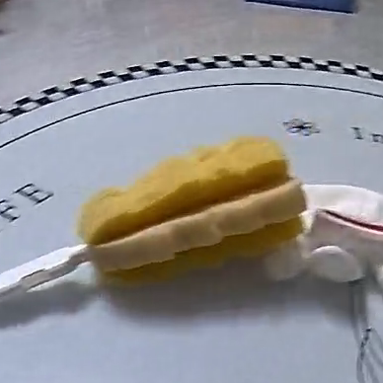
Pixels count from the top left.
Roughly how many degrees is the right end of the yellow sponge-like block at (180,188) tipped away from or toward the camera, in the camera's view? 6° away
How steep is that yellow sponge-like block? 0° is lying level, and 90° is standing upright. 13°
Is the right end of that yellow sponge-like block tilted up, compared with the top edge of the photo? yes
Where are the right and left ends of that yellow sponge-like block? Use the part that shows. (283,151) and (78,231)
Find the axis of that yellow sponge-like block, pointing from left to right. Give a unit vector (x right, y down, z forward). (0.91, -0.39, 0.11)
